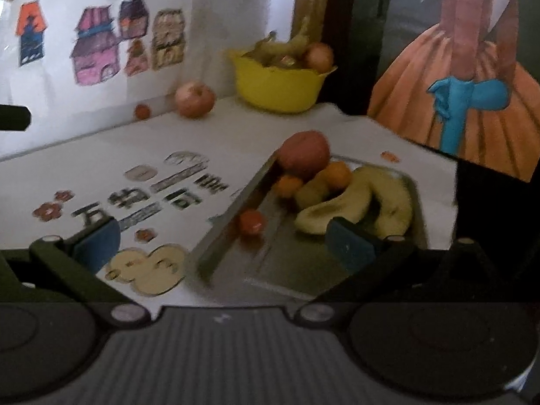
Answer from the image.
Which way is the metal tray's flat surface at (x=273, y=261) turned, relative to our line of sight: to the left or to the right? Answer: Right
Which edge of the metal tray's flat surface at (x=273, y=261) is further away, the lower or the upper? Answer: Upper
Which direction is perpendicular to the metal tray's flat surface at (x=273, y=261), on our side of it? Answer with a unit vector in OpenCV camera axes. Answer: [0.17, -0.82, -0.54]
